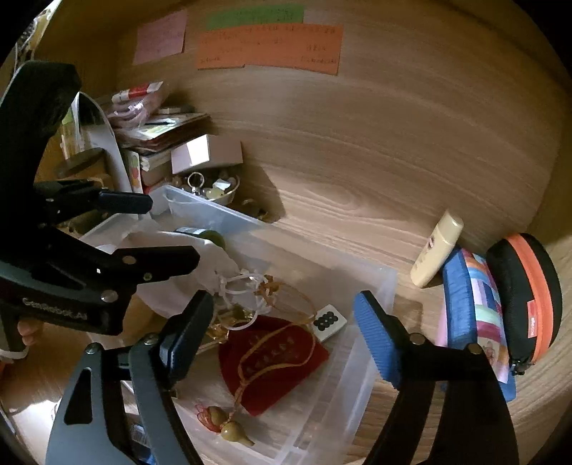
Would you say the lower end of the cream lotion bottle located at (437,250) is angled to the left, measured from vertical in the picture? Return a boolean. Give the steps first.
Ends: lower (414,283); upper (457,215)
Result: true
